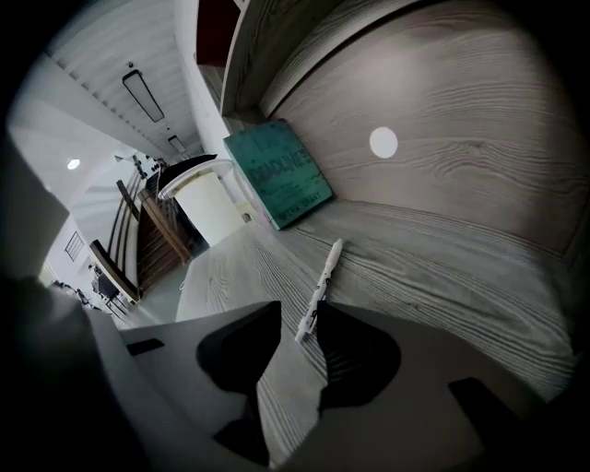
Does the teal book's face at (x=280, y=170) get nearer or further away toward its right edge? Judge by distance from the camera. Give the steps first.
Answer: Normal (right, down, forward): (0.28, -0.02, -0.96)
Result: Further away
